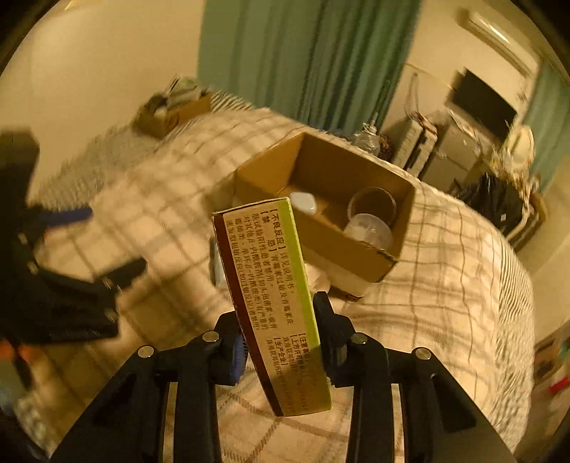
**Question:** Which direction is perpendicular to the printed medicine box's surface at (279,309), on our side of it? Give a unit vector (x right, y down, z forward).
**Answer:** (-0.03, 0.03, -1.00)

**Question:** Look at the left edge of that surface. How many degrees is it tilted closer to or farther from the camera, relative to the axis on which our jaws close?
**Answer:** 2 degrees farther from the camera

